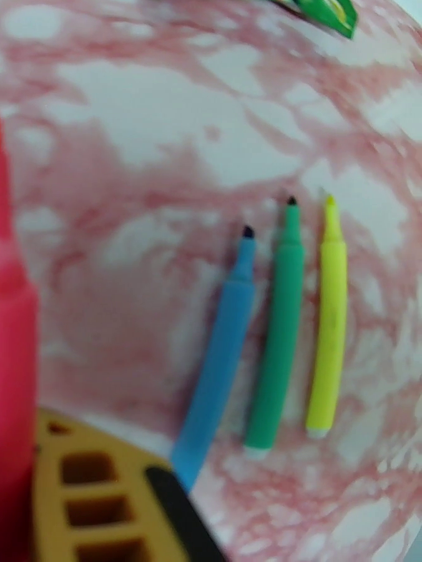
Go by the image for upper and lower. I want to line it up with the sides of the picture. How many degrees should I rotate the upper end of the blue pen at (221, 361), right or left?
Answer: turn it 16 deg left
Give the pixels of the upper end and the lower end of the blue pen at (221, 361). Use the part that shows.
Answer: (249, 226) and (174, 489)
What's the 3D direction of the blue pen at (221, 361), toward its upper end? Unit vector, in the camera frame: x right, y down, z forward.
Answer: (0.20, -0.96, 0.20)
